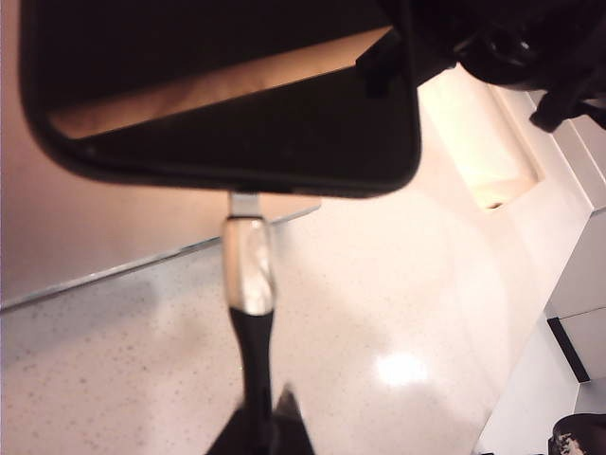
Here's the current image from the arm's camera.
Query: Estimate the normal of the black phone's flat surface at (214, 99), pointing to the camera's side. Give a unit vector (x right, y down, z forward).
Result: [0.42, -0.15, -0.89]
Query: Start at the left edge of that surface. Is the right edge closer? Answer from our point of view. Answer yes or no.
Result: no
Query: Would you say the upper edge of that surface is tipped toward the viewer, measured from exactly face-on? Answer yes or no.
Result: no
